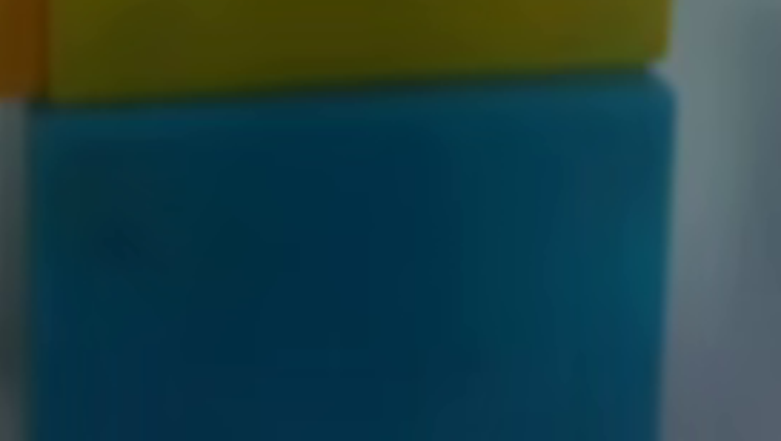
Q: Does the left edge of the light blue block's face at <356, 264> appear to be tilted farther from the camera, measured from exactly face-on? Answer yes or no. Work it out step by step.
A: Normal (right, down, forward): x=0.28, y=0.40, z=-0.87
Result: no
